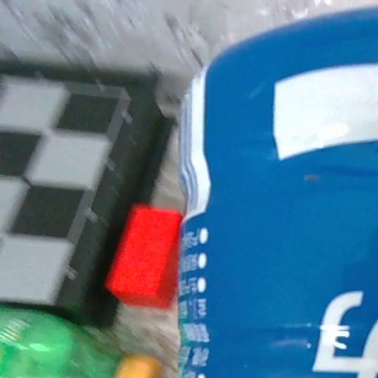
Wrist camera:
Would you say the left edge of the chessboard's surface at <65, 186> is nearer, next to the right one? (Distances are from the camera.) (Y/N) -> N
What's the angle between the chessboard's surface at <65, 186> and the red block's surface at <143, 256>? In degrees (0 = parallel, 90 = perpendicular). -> 5 deg.
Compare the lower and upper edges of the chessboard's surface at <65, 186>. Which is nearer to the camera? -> Lower.
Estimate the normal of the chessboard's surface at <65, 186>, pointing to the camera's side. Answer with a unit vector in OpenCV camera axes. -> (-0.26, -0.57, -0.78)
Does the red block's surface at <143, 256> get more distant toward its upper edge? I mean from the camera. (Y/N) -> Y
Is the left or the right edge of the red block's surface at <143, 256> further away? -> Left.
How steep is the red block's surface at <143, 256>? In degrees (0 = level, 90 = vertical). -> 1 deg.
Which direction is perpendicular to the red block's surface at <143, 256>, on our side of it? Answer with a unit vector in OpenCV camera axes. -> (-0.19, -0.55, -0.81)
